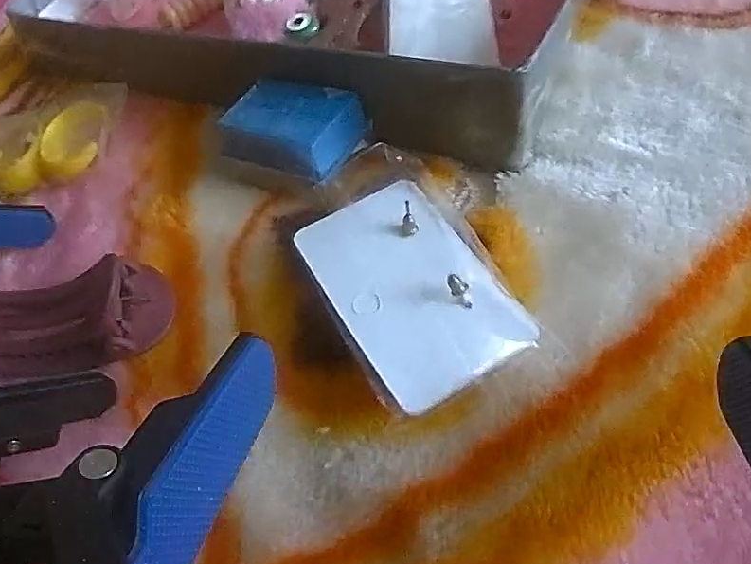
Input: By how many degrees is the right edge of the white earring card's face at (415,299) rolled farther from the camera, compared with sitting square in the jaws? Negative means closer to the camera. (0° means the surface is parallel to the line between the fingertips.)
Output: 0
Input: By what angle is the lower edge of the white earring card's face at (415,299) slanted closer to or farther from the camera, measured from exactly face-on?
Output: 30 degrees closer to the camera
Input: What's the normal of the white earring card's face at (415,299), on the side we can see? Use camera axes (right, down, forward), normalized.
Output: x=-0.16, y=-0.53, z=-0.83
